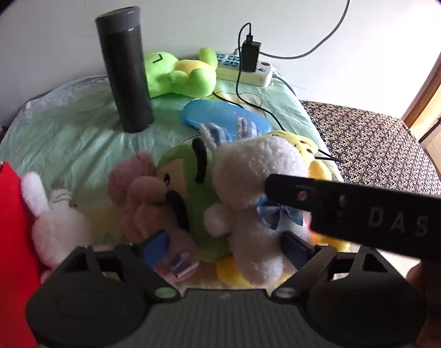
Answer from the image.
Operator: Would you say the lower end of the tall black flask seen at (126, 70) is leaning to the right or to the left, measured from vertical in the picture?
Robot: to the right
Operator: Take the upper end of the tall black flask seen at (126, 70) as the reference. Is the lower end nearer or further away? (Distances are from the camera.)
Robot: further away
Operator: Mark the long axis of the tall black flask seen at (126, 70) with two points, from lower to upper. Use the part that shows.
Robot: (140, 131) and (117, 9)
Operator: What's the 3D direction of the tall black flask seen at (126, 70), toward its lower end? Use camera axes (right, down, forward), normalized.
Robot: [-0.07, 0.58, 0.81]
